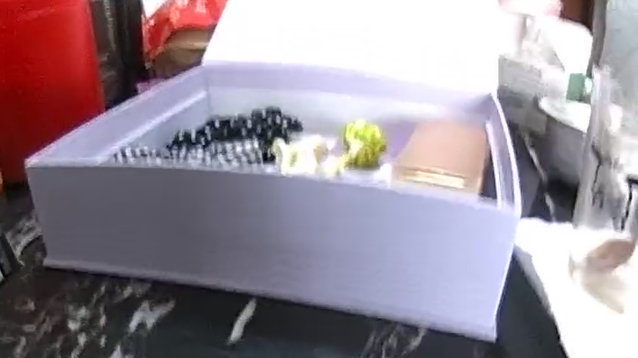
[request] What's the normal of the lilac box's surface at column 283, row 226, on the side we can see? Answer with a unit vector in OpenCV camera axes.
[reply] x=-0.23, y=0.32, z=-0.92
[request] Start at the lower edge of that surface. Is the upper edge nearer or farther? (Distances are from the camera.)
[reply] Nearer
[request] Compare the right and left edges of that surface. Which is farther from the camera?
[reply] Left
